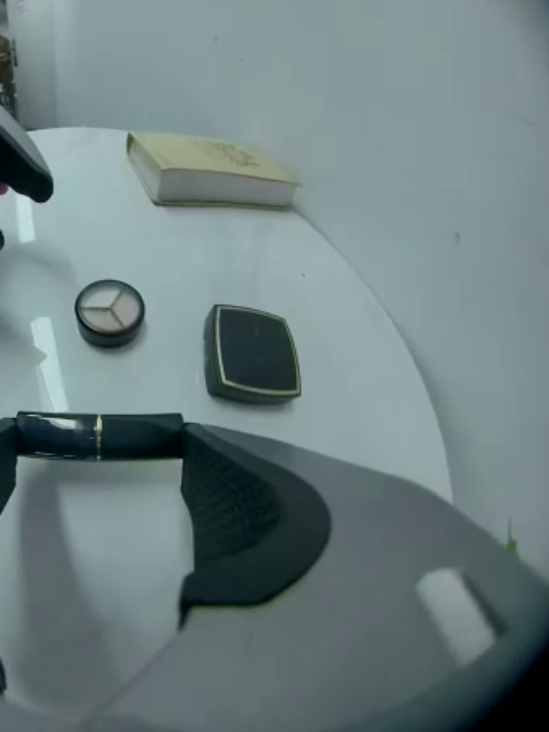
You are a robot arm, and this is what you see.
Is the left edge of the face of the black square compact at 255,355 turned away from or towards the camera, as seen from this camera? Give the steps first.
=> Normal (right, down, forward): [0.56, -0.39, -0.74]
Result: Towards
